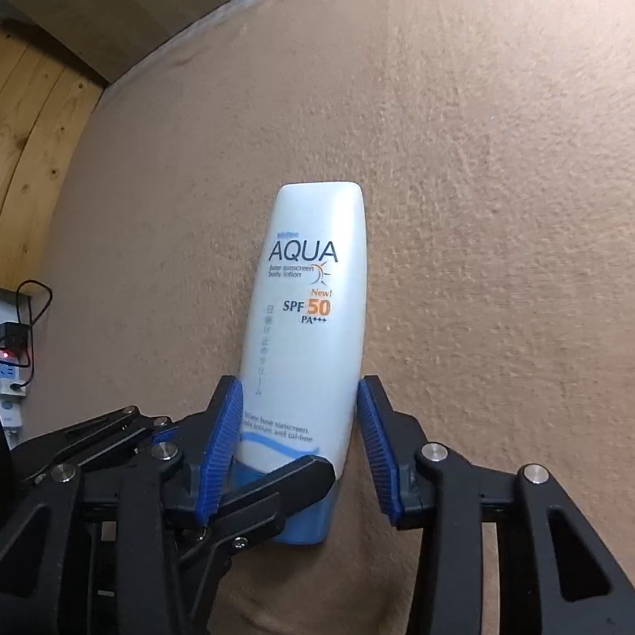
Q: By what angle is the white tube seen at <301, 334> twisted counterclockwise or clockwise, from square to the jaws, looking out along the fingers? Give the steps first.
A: Ends: upper <317, 177>; lower <283, 491>
Axis, lower to upper (right, down, forward): [0.10, -0.99, 0.13]
Fingers: [-0.06, -0.32, 0.95]
Result: 7° clockwise.
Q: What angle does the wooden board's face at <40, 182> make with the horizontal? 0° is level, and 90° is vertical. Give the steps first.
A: Normal (right, down, forward): [0.72, 0.08, -0.69]
Up: [-0.49, -0.13, -0.86]
Result: 77°.
